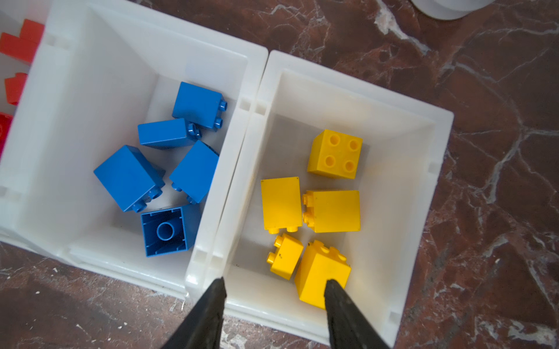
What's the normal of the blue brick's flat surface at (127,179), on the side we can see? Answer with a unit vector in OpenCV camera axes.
[0.07, -0.03, -1.00]
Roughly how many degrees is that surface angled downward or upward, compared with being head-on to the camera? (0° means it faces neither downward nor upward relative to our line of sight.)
1° up
